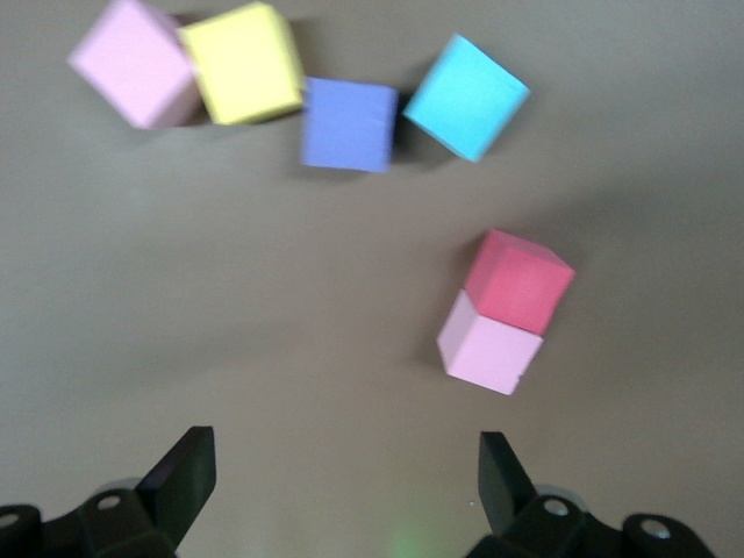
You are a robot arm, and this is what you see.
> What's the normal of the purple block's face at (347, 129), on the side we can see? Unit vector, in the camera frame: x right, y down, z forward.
[-0.02, 0.33, -0.94]
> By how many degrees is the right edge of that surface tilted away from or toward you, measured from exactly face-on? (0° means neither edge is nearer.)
Toward by 4 degrees.
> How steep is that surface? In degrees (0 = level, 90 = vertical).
0 degrees.
